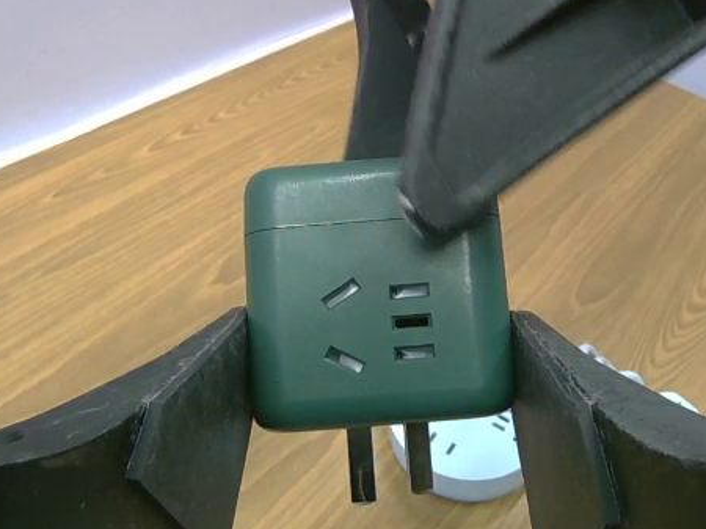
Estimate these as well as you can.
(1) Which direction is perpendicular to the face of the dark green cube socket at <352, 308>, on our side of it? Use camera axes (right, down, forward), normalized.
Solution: [-0.10, -0.15, -0.98]
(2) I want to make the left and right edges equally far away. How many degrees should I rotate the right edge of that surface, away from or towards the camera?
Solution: turn it away from the camera by 6 degrees
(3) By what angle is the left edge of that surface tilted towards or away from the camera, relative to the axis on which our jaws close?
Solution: 0 degrees
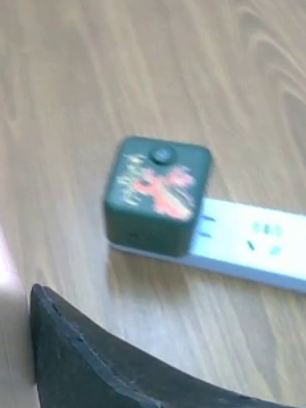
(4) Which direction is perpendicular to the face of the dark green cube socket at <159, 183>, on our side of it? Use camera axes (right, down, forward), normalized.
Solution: [0.02, -0.44, -0.90]
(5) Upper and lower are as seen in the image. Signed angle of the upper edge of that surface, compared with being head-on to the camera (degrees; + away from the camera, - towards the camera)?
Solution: 28
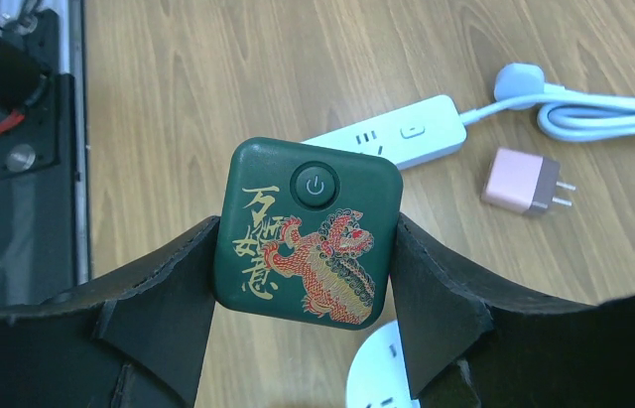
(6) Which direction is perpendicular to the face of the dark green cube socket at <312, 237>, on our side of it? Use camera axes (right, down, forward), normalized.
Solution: [0.03, 0.03, -1.00]
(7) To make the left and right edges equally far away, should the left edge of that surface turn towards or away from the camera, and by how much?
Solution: turn it away from the camera by 1 degree
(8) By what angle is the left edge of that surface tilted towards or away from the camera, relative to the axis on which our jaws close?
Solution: towards the camera by 2 degrees
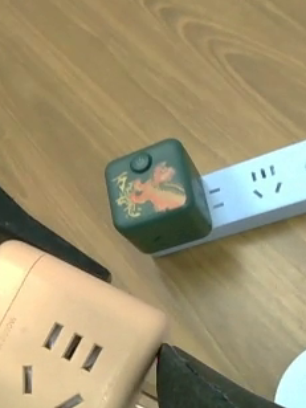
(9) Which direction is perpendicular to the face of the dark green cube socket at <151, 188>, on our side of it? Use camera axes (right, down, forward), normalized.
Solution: [-0.32, -0.38, -0.87]
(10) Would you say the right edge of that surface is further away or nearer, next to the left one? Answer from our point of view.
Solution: nearer
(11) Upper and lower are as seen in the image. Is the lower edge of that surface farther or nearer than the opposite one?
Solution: nearer
